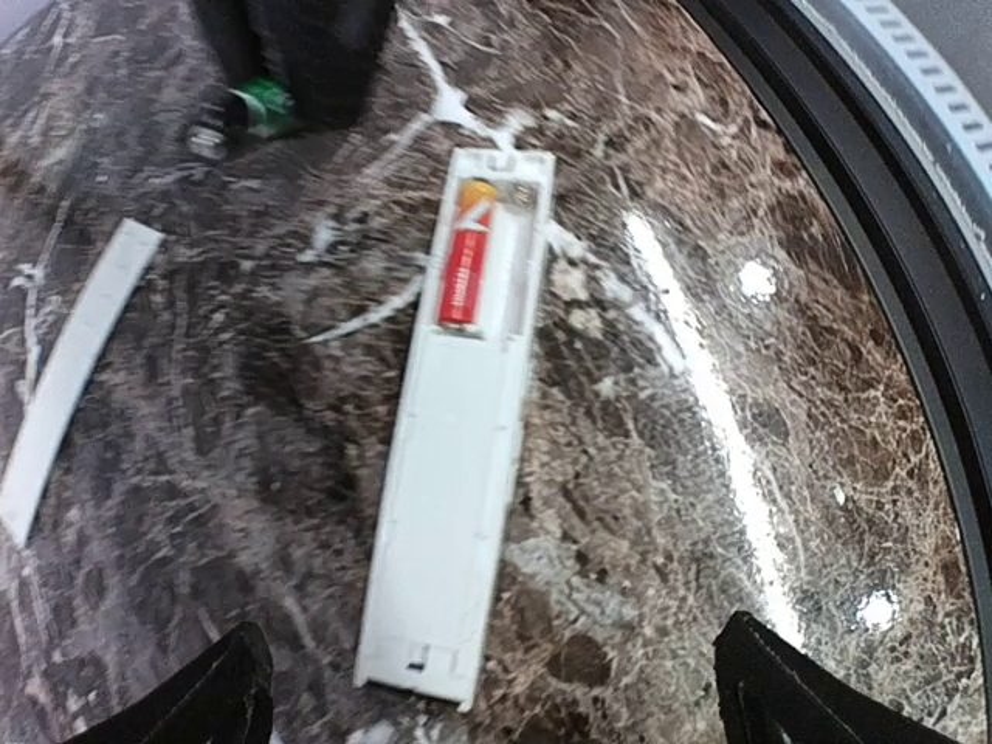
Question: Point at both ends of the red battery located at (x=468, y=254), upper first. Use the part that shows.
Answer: (x=481, y=181) and (x=455, y=328)

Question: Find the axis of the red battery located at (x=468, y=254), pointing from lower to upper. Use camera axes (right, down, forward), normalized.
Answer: x=0.14, y=-0.96, z=0.24

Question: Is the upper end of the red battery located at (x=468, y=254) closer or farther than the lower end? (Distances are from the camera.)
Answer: Farther.

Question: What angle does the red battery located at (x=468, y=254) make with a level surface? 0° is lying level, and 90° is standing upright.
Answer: 0 degrees.

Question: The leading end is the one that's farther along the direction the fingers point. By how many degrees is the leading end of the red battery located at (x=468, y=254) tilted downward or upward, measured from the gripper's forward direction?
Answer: Upward by 52 degrees.

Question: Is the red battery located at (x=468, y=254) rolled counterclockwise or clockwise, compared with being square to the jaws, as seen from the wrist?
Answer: Clockwise.

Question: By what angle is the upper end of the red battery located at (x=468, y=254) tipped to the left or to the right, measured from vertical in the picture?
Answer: To the right by 10 degrees.

